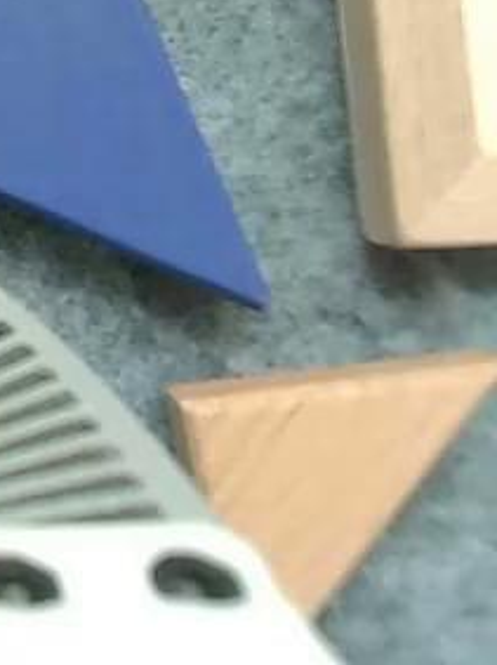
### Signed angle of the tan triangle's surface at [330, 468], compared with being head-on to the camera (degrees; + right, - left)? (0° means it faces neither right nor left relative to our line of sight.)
21

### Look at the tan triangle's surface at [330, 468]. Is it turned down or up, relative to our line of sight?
down

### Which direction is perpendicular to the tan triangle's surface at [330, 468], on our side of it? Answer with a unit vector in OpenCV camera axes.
(0.30, 0.14, -0.94)

